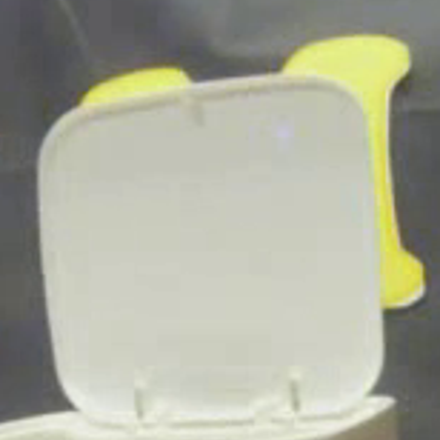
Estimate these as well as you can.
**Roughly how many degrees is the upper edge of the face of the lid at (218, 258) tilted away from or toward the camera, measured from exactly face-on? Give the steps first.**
Normal (right, down, forward): (-0.33, -0.08, -0.94)
Result: 2 degrees away from the camera

